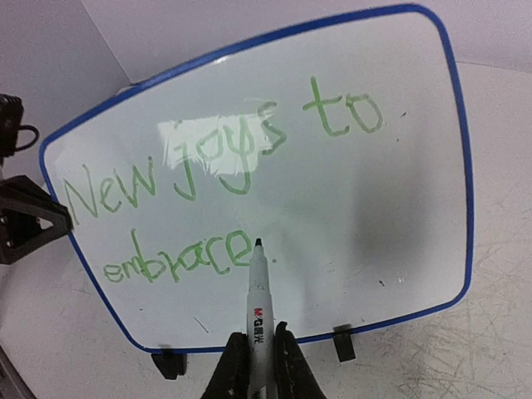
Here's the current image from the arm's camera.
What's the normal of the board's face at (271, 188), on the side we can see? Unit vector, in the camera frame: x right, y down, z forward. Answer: x=-0.09, y=0.30, z=-0.95
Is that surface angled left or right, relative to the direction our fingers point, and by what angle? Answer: 7 degrees left
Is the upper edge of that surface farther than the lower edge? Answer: no
